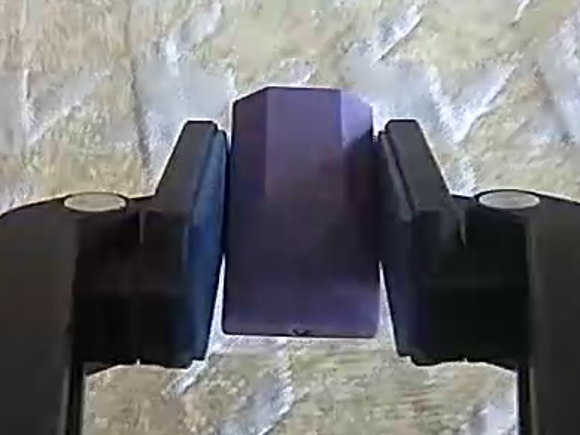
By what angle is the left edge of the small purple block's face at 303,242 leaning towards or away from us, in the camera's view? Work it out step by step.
Normal (right, down, forward): x=0.11, y=-0.46, z=-0.88
Result: towards us by 8°

